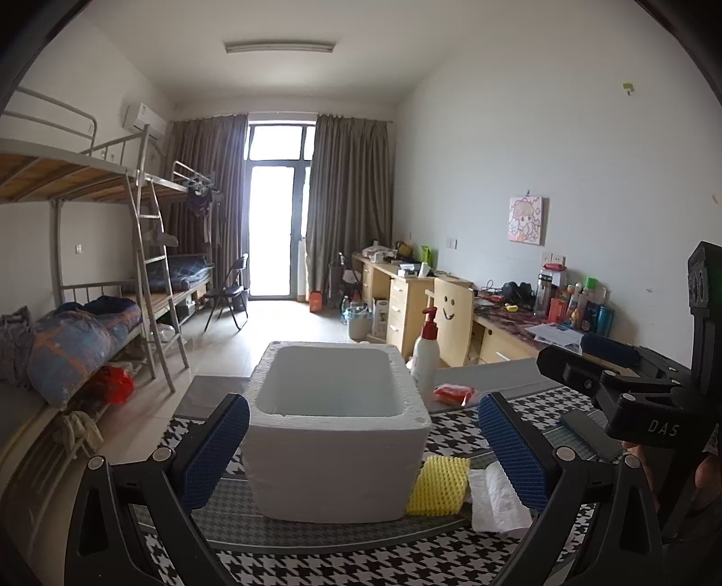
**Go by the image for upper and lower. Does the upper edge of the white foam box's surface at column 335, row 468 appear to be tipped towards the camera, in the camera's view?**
Yep.

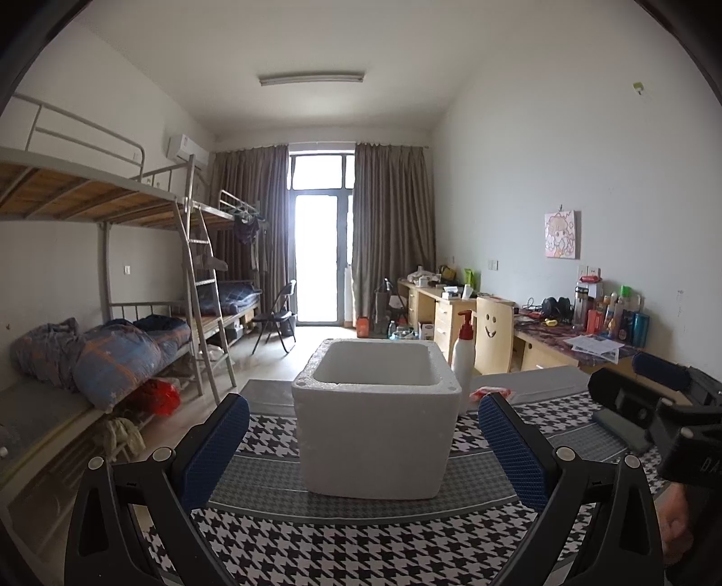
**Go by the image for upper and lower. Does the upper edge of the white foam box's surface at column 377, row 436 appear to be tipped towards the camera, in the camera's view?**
Yep.

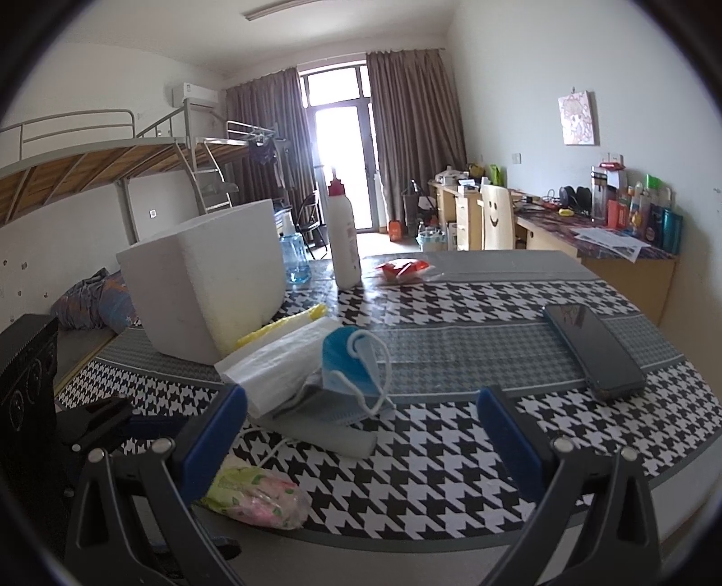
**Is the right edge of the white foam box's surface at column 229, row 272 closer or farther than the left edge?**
Farther.

